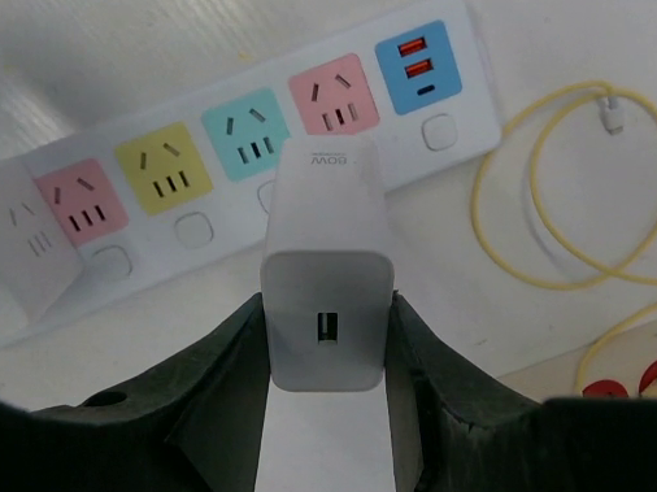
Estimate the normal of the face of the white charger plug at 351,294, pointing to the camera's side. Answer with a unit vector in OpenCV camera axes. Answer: [0.02, 0.59, -0.80]
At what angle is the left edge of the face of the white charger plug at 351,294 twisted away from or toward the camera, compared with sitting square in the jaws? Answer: Toward by 3 degrees
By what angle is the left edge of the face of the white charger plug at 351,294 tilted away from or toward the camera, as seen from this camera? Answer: Toward by 4 degrees
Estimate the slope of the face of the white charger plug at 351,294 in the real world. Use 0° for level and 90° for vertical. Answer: 20 degrees
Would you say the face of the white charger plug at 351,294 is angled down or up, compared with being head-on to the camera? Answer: Down
